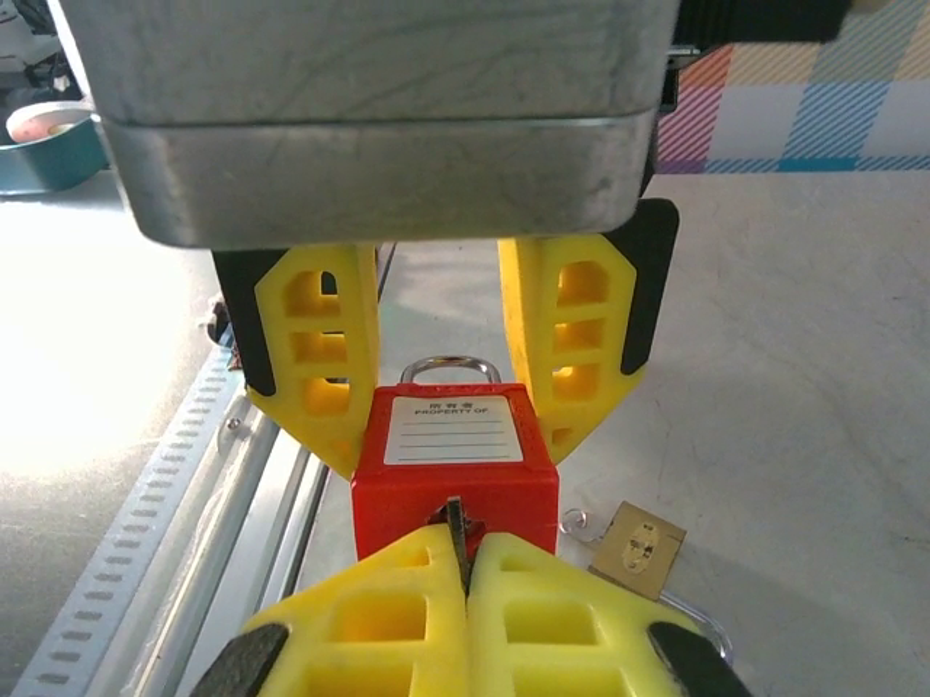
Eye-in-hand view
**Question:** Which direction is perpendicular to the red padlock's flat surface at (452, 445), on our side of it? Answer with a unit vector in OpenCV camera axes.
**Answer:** (-0.03, -0.93, -0.36)

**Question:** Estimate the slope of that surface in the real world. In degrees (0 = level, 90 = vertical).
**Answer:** 23 degrees

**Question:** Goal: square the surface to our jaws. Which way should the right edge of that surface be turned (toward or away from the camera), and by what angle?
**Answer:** turn it 1 degree away from the camera

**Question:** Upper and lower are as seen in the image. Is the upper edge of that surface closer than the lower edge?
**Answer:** no

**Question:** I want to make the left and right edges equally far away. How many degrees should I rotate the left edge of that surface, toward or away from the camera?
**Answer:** turn it 4 degrees toward the camera

